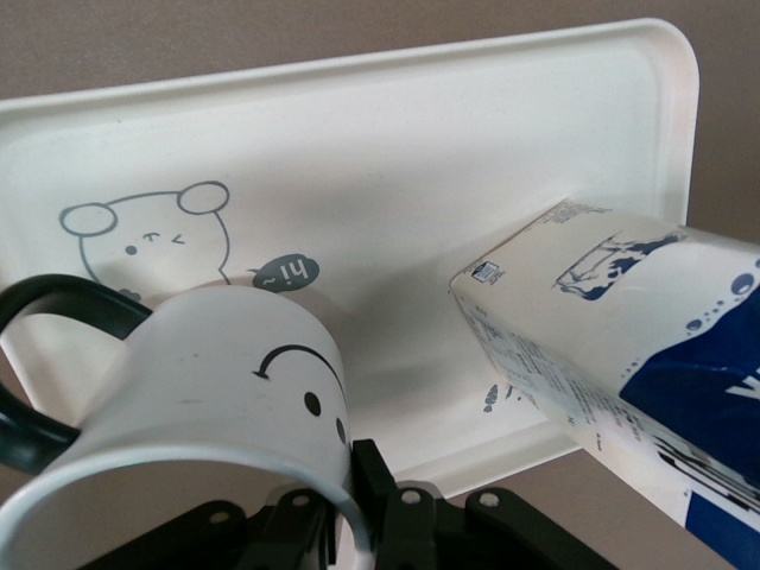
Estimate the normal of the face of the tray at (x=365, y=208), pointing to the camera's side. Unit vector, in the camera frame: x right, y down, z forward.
(0.27, 0.31, -0.91)
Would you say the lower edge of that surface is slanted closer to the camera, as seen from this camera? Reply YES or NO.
NO
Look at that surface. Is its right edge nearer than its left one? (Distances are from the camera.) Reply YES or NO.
NO
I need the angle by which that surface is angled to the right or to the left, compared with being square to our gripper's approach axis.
To the right by 17°
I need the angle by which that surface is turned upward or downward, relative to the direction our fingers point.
Downward by 15°
